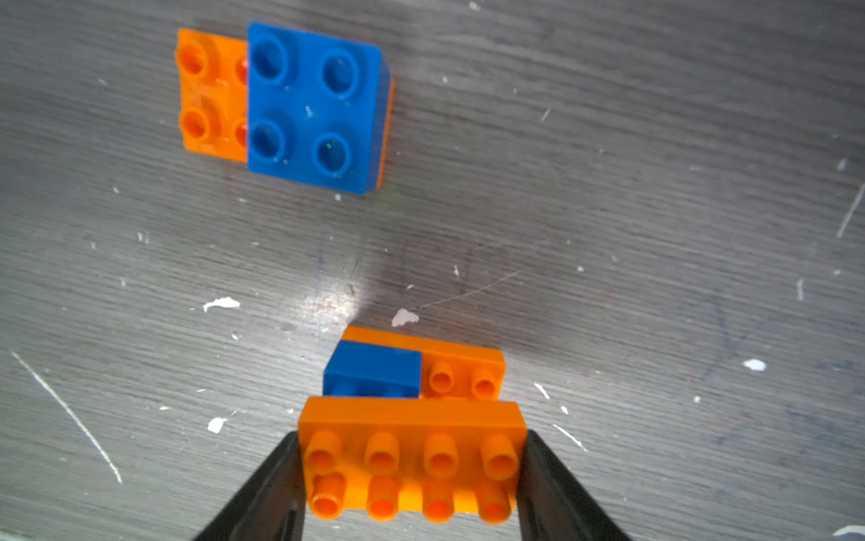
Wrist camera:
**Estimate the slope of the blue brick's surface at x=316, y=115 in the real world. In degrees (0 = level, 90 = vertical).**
4 degrees

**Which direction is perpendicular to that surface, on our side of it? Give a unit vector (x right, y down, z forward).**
x=-0.02, y=0.25, z=-0.97

